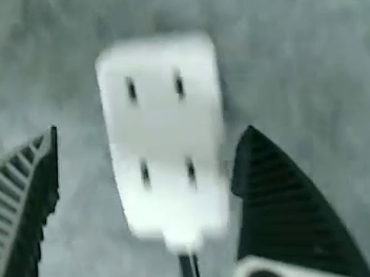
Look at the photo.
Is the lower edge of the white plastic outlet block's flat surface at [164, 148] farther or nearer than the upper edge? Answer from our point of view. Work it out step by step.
Normal (right, down, forward): x=-0.12, y=0.33, z=-0.94
Result: Farther
